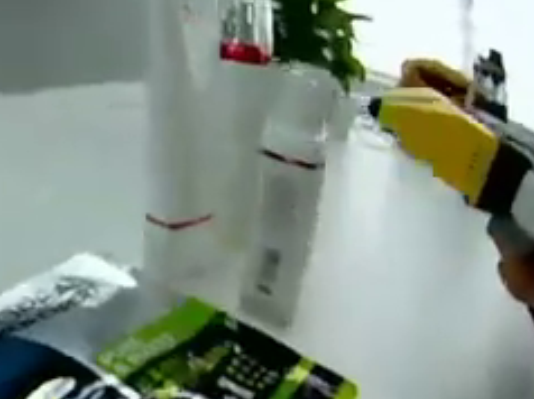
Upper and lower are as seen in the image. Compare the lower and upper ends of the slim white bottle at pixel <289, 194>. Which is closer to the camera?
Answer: upper
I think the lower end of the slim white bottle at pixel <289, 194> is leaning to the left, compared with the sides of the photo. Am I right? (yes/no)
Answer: yes
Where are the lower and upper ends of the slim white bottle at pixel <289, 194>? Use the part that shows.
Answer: <263, 320> and <301, 66>
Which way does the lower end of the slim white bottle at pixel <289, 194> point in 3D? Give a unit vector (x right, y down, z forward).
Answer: x=-0.19, y=0.96, z=0.20
